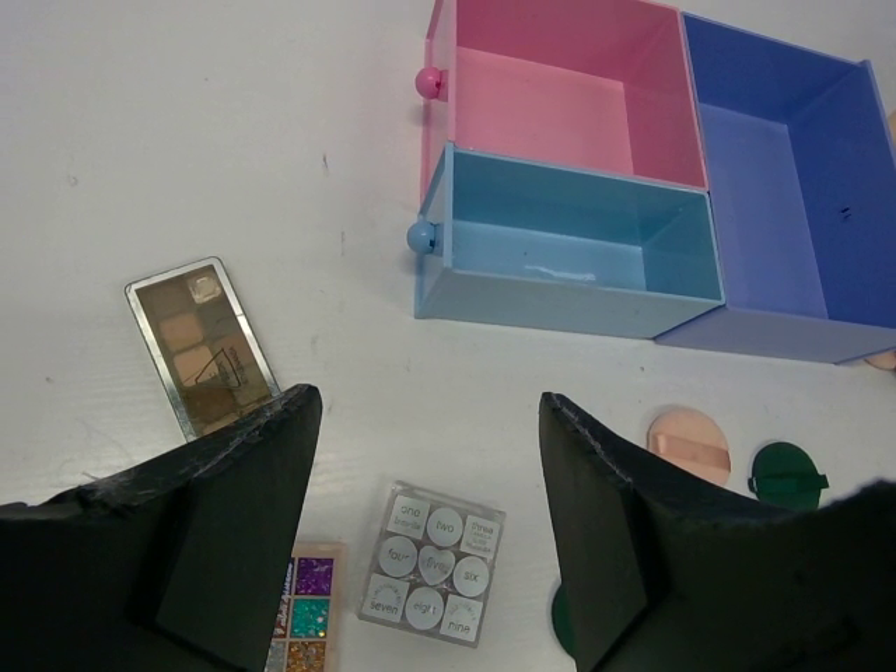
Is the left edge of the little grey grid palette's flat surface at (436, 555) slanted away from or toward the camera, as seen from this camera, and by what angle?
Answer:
14 degrees toward the camera
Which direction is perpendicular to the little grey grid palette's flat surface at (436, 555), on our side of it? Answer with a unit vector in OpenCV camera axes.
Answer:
[0.25, -0.29, -0.92]
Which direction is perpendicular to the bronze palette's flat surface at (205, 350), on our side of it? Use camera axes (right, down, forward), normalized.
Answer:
[0.25, -0.31, -0.92]
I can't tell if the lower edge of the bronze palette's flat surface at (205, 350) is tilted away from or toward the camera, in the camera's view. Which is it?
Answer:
toward the camera
